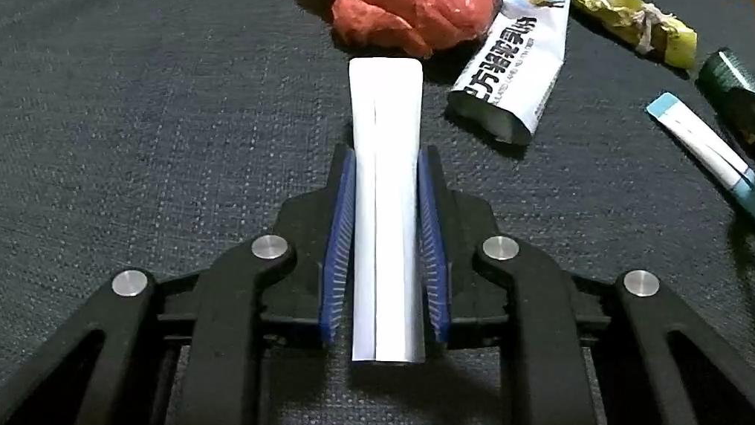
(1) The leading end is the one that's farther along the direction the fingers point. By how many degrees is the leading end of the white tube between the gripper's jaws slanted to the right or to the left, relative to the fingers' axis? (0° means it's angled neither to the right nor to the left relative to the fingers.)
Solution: 0°
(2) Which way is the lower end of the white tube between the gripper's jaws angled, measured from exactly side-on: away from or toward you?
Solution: toward
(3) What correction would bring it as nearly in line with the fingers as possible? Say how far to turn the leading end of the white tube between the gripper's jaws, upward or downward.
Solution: turn it 32° down
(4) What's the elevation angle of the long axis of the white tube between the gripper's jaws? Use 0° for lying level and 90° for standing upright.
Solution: 1°
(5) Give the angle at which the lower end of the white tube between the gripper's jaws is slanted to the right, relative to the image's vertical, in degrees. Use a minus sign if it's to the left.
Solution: 0
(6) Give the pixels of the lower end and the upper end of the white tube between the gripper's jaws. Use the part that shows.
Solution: (387, 363) and (385, 57)
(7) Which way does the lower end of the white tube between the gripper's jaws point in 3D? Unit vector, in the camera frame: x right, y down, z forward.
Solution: x=0.00, y=0.93, z=-0.38
